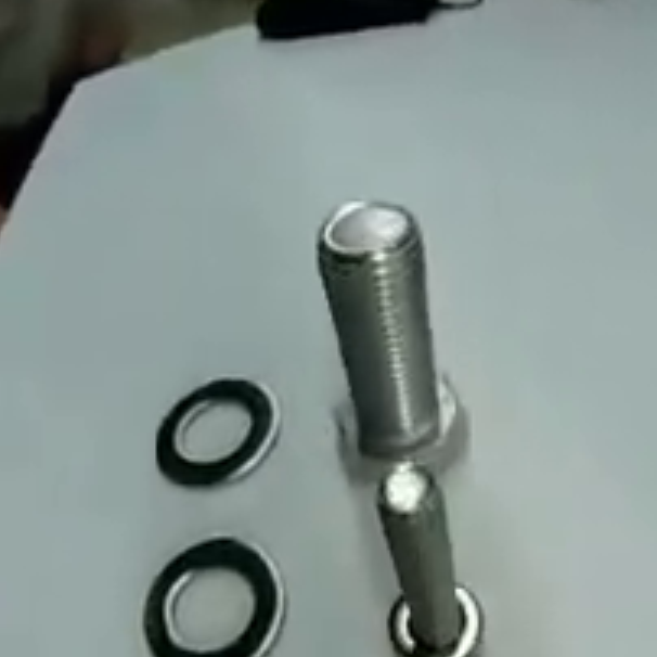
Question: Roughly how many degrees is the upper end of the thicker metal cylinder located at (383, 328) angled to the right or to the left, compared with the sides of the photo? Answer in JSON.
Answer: {"direction": "left", "degrees": 11}

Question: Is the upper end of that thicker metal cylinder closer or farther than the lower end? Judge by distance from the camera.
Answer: Closer.

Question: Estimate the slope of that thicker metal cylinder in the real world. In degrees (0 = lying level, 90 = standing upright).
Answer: 87°.

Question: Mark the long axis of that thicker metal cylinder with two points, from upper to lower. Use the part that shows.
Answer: (358, 202) and (409, 454)

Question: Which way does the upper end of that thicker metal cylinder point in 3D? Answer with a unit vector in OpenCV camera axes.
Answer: [-0.22, -0.75, -0.62]

